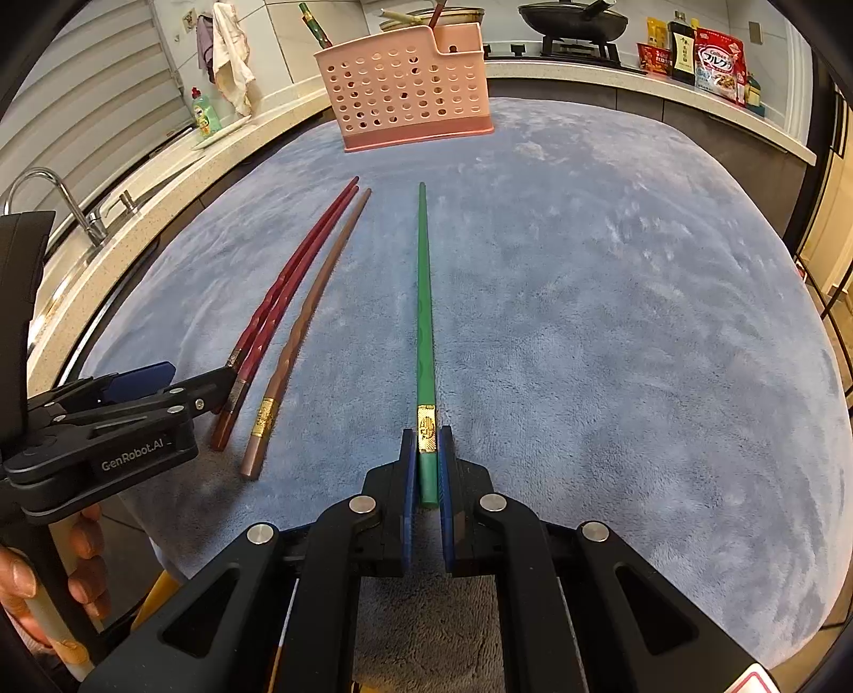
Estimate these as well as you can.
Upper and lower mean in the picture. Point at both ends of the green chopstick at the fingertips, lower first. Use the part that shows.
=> (427, 507) and (422, 182)
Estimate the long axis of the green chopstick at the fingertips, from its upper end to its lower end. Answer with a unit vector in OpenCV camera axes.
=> [0.02, 0.79, -0.61]
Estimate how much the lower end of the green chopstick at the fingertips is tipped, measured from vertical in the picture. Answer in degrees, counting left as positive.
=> -1
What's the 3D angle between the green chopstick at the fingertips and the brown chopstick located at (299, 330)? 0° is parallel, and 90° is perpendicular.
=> 8 deg.
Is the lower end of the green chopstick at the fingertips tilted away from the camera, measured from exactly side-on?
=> No.
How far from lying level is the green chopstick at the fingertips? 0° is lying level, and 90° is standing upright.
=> 1 deg.
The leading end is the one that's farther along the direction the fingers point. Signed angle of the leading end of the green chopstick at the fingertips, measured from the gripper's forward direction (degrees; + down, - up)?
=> -40
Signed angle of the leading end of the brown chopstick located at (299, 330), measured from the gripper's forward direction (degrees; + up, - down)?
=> 41
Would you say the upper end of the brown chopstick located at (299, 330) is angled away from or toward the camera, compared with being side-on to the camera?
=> Away.
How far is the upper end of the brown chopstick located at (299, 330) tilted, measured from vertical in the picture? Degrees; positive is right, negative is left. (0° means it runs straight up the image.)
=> 23
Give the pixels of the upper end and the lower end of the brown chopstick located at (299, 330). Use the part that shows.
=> (370, 188) and (247, 478)
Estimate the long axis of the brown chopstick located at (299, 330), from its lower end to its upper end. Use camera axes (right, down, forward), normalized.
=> [0.12, -0.80, 0.59]
